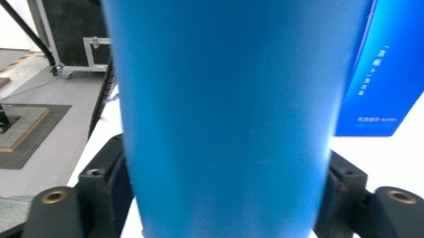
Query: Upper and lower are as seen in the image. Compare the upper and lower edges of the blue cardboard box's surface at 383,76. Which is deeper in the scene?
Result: the lower edge
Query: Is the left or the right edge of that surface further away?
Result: the right edge
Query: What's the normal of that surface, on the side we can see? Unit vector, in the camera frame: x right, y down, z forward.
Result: x=0.10, y=0.55, z=-0.83
